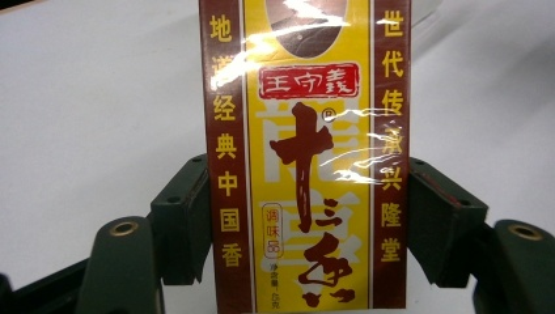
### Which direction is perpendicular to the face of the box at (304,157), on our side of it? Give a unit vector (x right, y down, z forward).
x=0.00, y=0.09, z=-1.00

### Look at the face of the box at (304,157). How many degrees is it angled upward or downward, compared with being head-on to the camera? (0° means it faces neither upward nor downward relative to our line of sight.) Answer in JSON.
{"direction": "down", "degrees": 5}

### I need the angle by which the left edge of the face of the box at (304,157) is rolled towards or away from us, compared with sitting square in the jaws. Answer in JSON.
{"direction": "none", "degrees": 0}

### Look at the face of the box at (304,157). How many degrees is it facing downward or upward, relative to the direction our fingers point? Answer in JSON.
{"direction": "up", "degrees": 12}

